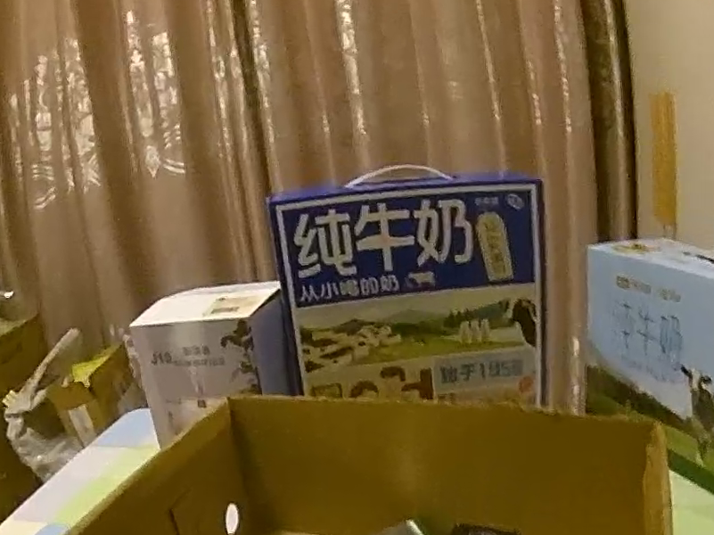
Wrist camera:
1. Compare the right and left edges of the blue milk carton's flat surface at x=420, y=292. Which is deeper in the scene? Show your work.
Normal (right, down, forward): (0.12, 0.16, -0.98)
Result: Right
